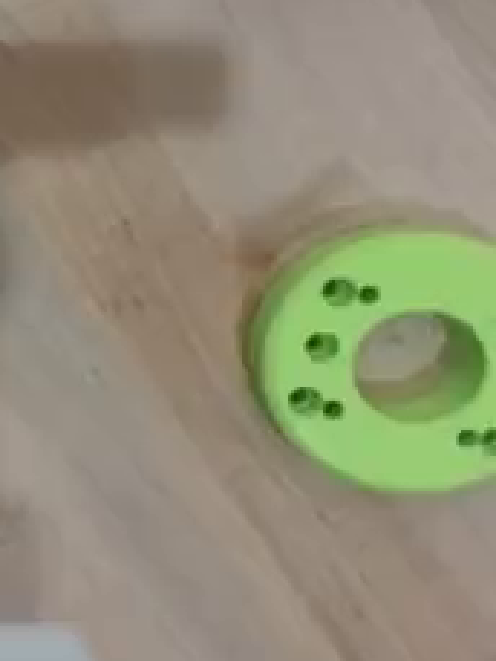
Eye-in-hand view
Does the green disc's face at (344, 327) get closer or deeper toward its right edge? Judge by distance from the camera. deeper
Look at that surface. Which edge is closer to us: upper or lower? the upper edge
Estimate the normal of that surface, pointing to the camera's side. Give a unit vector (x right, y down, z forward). [0.31, 0.25, -0.92]
